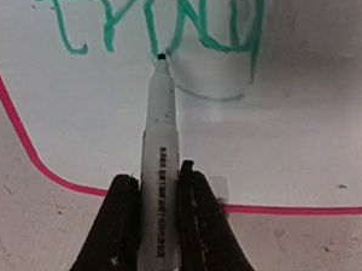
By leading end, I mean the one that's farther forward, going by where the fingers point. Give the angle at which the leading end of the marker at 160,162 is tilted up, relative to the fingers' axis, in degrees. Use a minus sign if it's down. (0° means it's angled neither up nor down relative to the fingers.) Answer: -5
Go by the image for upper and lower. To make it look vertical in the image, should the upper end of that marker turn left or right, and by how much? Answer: Turn it 1 deg left.
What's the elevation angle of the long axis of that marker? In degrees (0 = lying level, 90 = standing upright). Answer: 39 deg.
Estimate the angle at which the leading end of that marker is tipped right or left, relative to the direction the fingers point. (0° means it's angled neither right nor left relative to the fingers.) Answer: 1 deg right.
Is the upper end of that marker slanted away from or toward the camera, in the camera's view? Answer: Away.
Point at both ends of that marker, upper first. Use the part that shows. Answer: 162,54 and 157,270
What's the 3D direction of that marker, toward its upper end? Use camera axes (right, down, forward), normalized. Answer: (-0.03, -0.68, 0.73)
